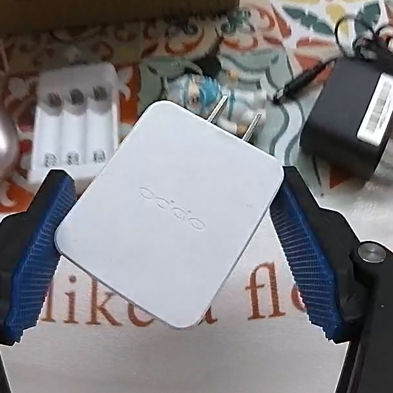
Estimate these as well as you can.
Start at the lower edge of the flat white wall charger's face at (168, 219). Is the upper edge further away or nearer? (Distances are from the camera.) Further away.
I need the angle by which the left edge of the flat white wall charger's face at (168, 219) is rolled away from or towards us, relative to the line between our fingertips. 2 deg towards.
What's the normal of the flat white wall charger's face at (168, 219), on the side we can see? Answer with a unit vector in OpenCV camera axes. (0.10, -0.26, -0.96)
